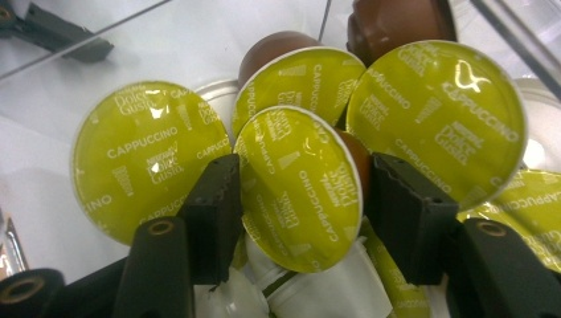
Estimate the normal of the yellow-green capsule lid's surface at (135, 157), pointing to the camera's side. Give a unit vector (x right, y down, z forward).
x=0.61, y=-0.02, z=-0.79
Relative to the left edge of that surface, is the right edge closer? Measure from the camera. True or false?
False
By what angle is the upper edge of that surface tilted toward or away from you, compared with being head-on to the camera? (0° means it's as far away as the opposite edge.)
2 degrees away from me
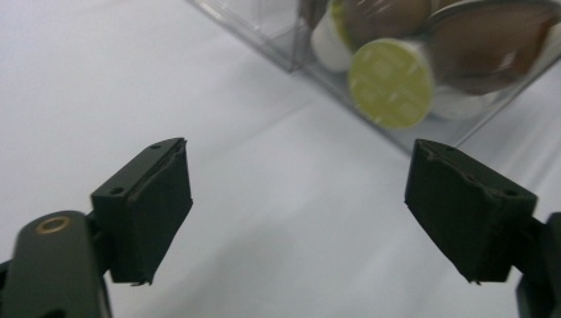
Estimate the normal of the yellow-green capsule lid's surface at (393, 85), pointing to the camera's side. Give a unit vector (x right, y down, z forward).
x=-0.70, y=0.56, z=-0.45
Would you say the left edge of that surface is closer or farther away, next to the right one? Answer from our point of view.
Farther away
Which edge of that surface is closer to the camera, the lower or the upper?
The upper edge
